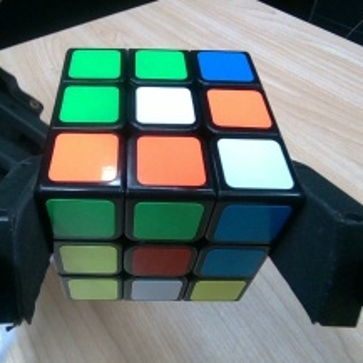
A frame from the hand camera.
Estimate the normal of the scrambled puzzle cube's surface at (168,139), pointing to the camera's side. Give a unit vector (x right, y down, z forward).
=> x=0.12, y=-0.61, z=-0.78
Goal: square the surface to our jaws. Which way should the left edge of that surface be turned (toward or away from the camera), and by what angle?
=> turn it toward the camera by 1 degree
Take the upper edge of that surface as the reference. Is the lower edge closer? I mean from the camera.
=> yes
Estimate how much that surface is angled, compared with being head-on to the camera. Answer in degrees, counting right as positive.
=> 7
